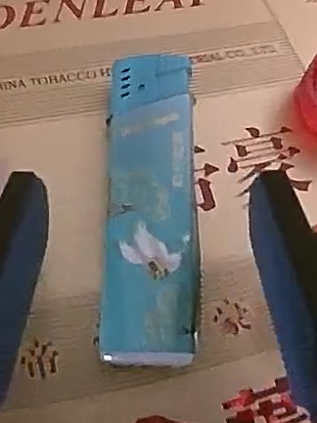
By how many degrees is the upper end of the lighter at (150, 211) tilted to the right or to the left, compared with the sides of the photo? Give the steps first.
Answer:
Ends: upper (147, 54); lower (152, 366)
Result: to the left by 1 degree
